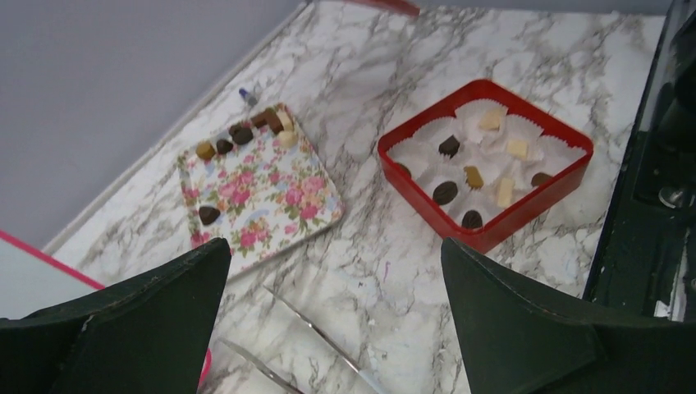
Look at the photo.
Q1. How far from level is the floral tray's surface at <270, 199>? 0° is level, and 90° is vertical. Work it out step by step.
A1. Normal (right, down, forward): x=-0.24, y=-0.58, z=-0.78
Up: x=-0.25, y=-0.58, z=-0.78
Result: 0°

